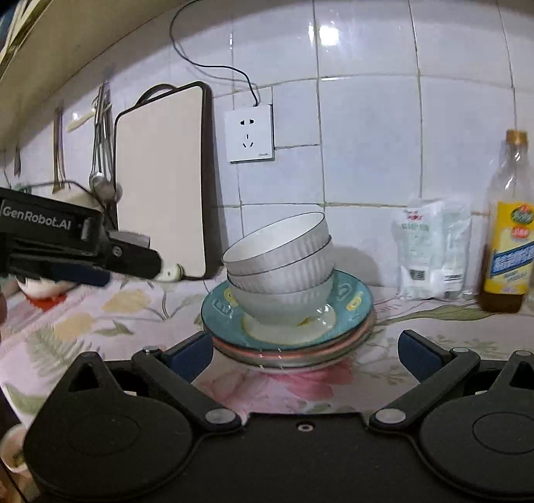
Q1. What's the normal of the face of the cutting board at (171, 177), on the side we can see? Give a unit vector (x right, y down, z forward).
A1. (-0.43, 0.20, -0.88)

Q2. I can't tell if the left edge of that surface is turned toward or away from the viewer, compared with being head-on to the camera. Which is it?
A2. away

